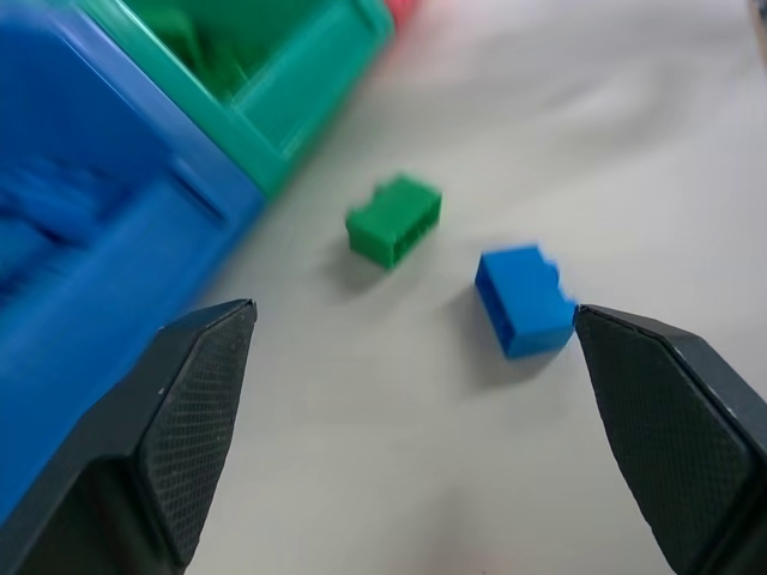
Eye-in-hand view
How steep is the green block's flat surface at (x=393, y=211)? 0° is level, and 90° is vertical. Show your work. Normal (right, down, forward): x=-0.06, y=-0.59, z=-0.81
Up: x=-0.06, y=-0.60, z=-0.79
Result: 1°
